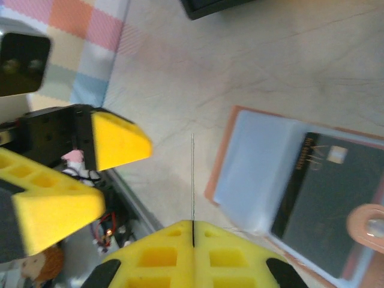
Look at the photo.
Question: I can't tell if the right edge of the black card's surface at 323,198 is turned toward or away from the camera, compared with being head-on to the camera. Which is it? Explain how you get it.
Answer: Normal (right, down, forward): [-0.76, -0.16, -0.63]
Result: Toward the camera.

